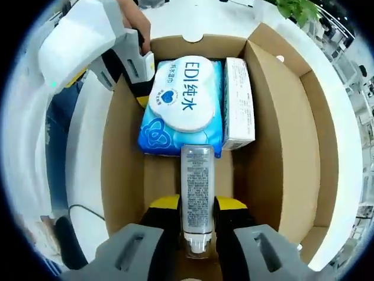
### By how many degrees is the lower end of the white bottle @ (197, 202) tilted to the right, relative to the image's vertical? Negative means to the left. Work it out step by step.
Ends: lower (198, 258); upper (196, 144)
Result: 1

